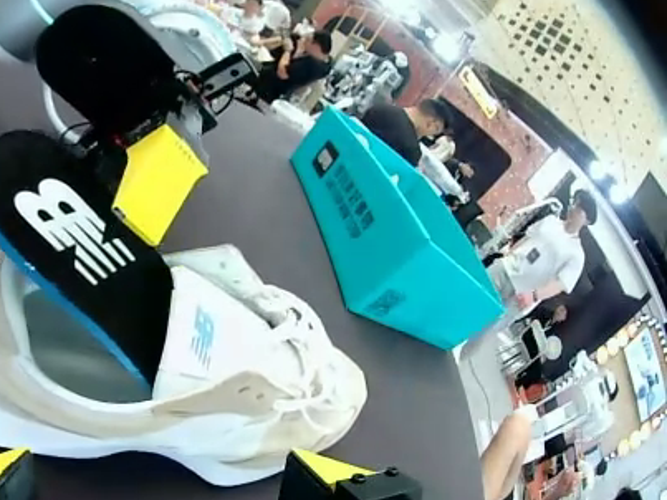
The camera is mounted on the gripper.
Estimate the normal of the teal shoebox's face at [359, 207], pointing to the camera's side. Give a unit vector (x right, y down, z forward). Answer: [-0.70, -0.33, -0.63]
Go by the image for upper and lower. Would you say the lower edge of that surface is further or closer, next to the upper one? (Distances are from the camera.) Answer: Closer
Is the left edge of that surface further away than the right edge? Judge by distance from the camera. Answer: Yes
